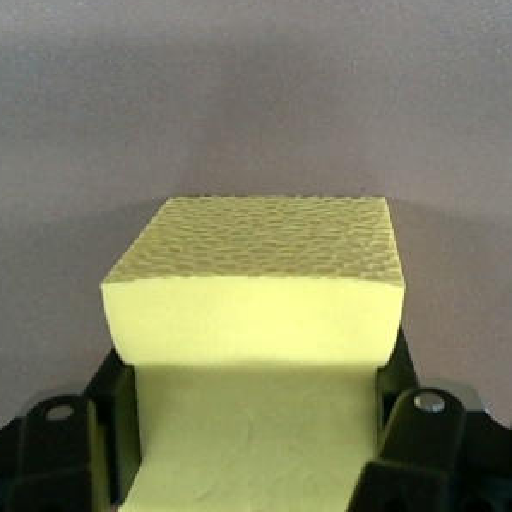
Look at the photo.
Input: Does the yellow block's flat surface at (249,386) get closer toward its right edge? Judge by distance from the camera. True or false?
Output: True
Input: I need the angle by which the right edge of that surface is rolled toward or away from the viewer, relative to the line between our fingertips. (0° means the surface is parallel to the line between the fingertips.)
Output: 3° toward
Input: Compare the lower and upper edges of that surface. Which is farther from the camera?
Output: Lower
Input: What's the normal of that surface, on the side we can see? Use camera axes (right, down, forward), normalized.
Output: x=-0.12, y=0.33, z=-0.94
